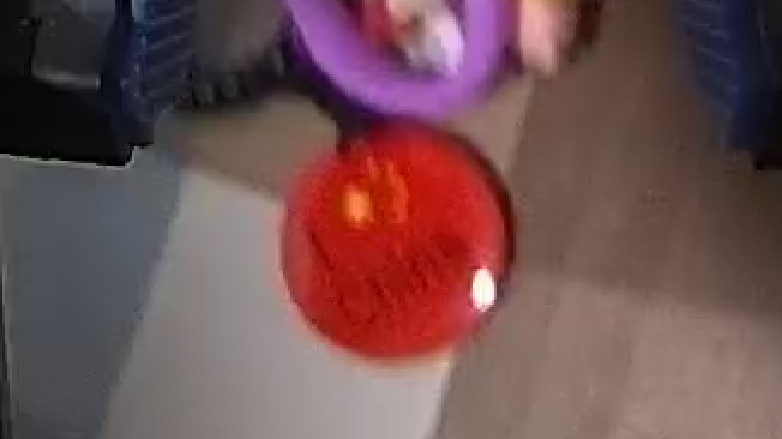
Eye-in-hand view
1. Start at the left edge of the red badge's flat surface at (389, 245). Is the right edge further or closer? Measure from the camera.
Closer
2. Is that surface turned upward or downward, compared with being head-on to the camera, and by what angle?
1° upward
